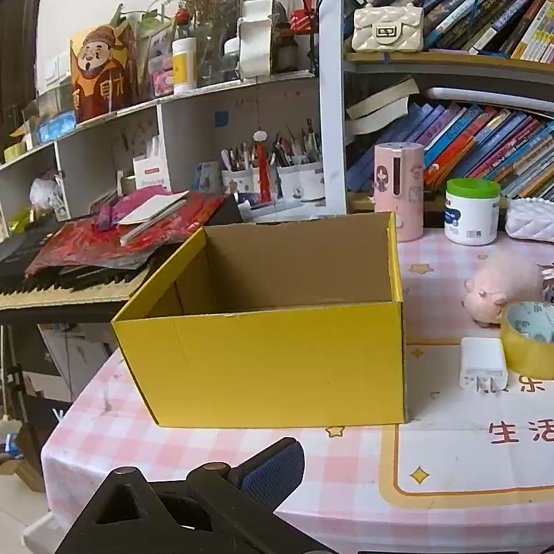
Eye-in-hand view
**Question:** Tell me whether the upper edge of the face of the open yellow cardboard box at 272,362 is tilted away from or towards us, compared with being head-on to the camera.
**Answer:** towards

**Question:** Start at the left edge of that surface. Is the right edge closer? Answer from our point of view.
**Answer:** yes

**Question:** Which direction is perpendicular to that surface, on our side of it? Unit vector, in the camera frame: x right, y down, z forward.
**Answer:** x=-0.21, y=0.44, z=-0.87

